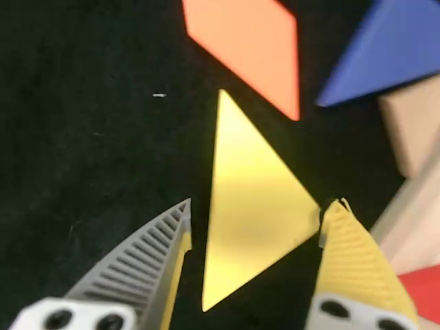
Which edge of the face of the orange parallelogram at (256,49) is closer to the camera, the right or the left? The left edge.
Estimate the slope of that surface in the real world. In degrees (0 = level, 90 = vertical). 2 degrees.
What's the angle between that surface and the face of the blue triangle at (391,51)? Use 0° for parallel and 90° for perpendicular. 2 degrees.
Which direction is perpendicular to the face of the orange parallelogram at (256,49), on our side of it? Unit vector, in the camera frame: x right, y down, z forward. [0.08, 0.35, -0.93]
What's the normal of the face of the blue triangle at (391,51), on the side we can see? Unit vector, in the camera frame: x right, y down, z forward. [0.06, 0.33, -0.94]
